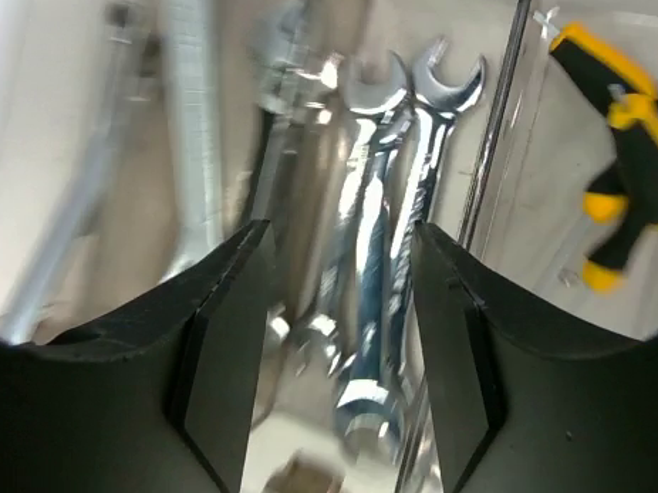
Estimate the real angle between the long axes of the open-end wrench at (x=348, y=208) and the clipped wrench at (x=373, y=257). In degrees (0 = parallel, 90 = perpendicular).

11 degrees

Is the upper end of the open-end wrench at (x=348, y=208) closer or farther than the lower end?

Closer

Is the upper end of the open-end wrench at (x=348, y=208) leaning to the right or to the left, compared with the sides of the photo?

To the right

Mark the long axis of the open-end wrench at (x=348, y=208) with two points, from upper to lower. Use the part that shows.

(x=382, y=52) and (x=311, y=371)

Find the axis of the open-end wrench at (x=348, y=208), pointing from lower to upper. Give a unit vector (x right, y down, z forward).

x=0.21, y=-0.95, z=-0.23

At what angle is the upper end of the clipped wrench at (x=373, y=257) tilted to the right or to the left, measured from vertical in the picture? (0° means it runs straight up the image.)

3 degrees to the right

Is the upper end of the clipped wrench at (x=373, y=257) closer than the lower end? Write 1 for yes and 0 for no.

1

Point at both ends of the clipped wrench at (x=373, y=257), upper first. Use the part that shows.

(x=383, y=75) and (x=361, y=460)

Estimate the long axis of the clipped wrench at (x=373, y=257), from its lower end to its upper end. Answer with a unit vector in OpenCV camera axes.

x=0.06, y=-0.99, z=-0.12

